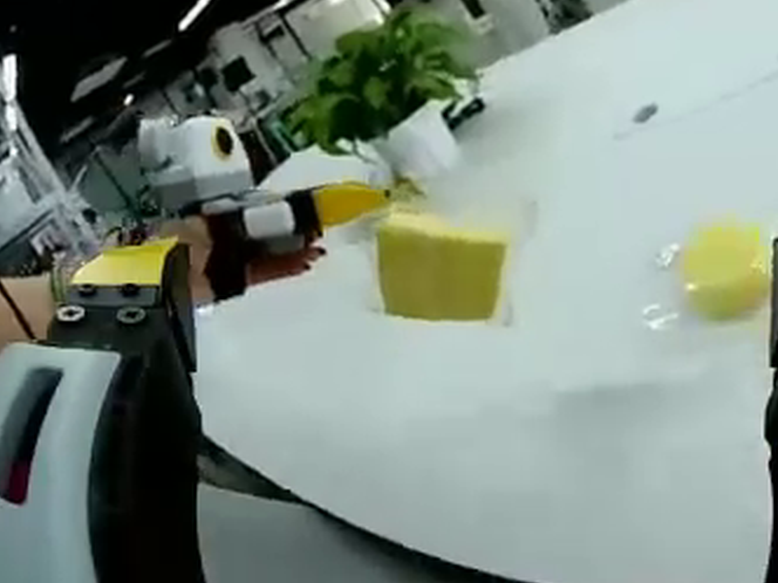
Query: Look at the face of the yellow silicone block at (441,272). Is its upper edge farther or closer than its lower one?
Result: closer
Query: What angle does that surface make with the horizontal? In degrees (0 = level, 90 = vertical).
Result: 65°
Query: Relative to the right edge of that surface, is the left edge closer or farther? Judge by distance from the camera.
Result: farther
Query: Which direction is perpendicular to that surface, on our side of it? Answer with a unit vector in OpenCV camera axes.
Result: [-0.33, 0.28, -0.90]
